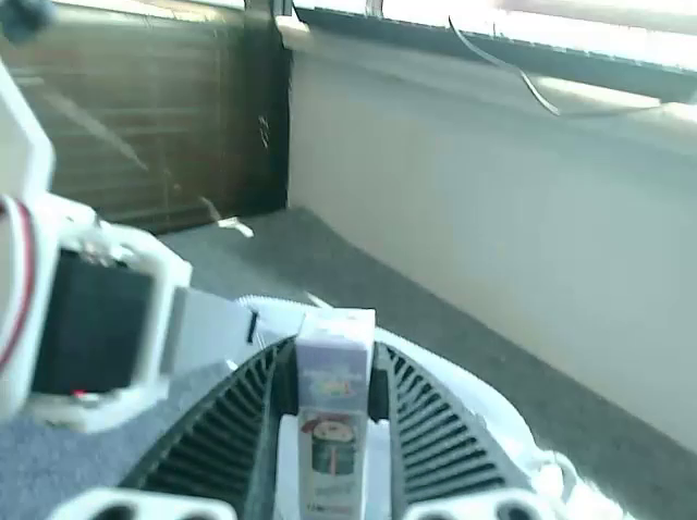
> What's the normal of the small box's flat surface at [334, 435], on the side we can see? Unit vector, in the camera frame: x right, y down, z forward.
x=-0.01, y=0.46, z=-0.89
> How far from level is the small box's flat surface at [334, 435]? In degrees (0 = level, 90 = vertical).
88°
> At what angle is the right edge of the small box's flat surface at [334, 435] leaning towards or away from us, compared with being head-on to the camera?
Towards us by 3°
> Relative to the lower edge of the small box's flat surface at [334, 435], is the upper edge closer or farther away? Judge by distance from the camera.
Closer
